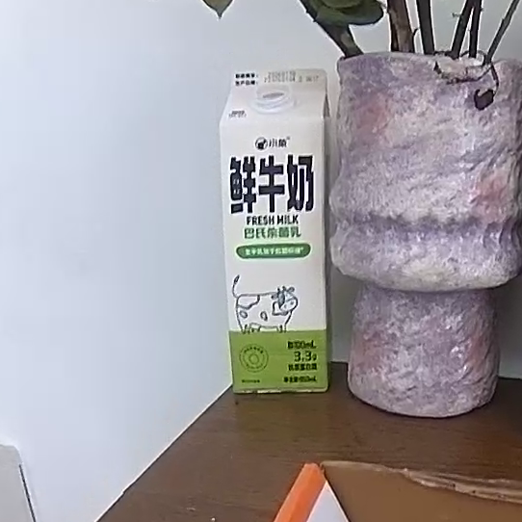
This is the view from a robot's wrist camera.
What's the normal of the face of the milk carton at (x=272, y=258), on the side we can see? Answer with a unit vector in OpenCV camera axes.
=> [-0.15, 0.21, -0.97]
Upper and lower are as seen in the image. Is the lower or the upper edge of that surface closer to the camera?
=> upper
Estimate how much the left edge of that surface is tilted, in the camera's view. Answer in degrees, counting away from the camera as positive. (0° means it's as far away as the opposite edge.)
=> 8
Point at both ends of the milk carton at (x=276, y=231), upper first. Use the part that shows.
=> (x=278, y=69) and (x=280, y=394)
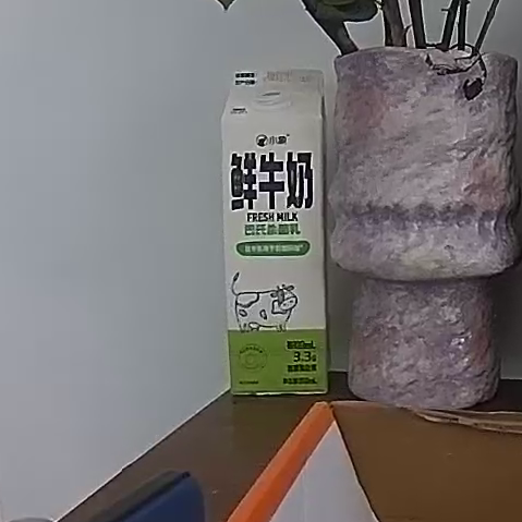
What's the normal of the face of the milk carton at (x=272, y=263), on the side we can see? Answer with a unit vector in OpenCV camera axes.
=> [-0.14, 0.13, -0.98]
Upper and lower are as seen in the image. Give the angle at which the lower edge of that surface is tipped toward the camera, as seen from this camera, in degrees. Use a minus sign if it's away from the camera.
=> -8
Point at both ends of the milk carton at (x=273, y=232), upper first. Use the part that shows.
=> (x=273, y=69) and (x=279, y=396)
